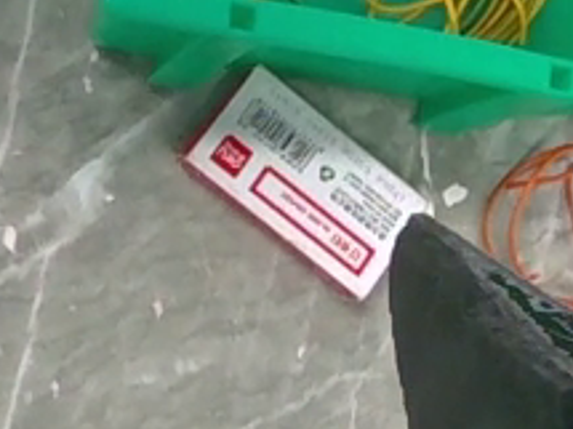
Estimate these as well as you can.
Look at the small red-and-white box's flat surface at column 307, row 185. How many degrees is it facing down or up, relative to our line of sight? 4 degrees up
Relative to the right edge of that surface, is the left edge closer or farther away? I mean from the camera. closer
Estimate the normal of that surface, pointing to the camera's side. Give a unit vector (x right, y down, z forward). [0.31, -0.05, -0.95]
